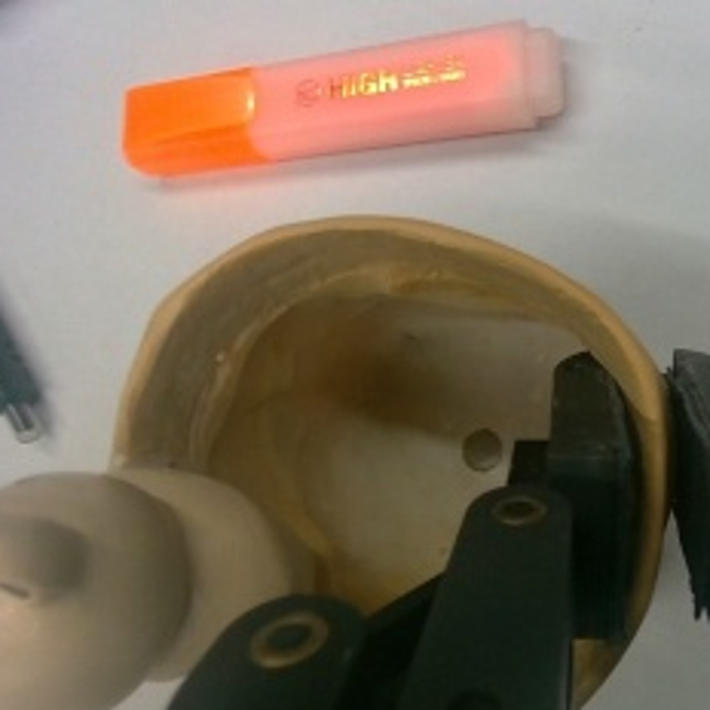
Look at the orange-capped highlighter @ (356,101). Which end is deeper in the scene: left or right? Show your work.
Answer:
Ends: right (562,73); left (117,134)
Axis, left to right (right, down, forward): [0.86, -0.05, -0.50]
Result: the left end
